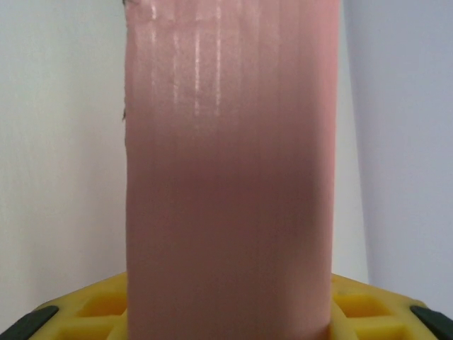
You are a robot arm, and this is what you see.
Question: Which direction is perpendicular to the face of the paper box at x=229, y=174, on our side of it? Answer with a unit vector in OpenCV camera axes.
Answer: x=0.02, y=0.05, z=-1.00

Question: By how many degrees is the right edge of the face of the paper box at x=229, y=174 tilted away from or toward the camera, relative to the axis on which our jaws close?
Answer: away from the camera by 2 deg

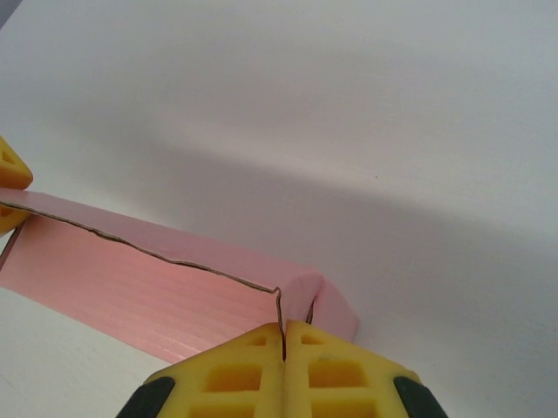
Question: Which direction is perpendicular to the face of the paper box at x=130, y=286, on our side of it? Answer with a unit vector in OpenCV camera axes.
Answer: x=-0.35, y=-0.18, z=-0.92

